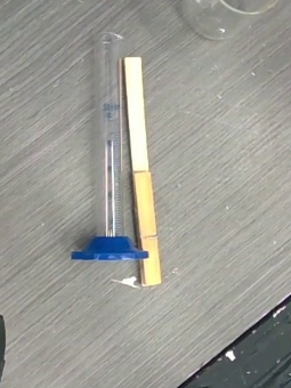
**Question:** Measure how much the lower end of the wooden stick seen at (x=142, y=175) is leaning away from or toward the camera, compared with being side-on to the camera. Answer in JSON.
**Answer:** {"direction": "toward", "degrees": 7}

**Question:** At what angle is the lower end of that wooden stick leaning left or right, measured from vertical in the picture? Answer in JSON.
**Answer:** {"direction": "right", "degrees": 6}

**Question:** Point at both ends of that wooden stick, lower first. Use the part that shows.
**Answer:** (x=153, y=285) and (x=129, y=57)

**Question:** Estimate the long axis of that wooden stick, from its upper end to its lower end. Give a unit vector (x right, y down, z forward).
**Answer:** (0.10, 0.99, -0.08)

